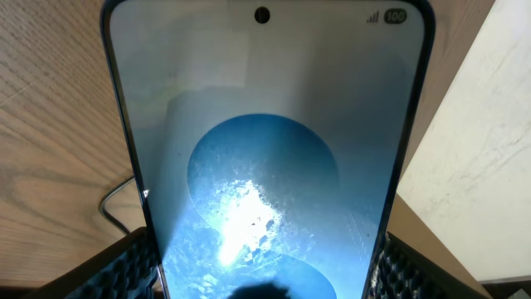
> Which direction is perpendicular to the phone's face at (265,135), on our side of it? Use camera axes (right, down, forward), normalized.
x=-0.05, y=0.41, z=-0.91
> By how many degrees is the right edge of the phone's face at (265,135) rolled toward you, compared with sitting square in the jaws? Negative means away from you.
2
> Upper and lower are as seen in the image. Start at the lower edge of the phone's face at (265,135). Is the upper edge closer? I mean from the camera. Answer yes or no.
Yes.
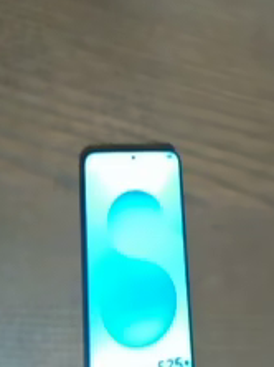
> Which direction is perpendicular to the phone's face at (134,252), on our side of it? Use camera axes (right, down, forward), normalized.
x=0.36, y=-0.05, z=-0.93
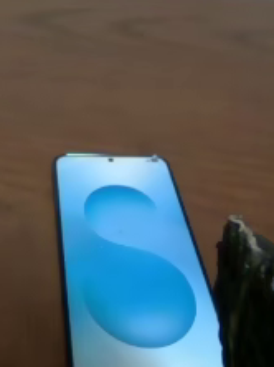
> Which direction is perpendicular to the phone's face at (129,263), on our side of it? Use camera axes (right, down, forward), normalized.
x=0.17, y=-0.70, z=-0.69
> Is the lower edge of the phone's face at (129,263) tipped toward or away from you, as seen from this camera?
Toward.
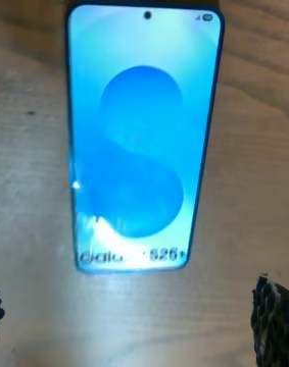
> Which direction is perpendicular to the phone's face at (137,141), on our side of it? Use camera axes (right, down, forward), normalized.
x=0.16, y=0.45, z=-0.88
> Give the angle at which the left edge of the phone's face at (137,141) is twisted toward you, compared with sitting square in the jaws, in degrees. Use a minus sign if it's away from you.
7
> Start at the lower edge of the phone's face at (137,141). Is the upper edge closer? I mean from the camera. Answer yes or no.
Yes.
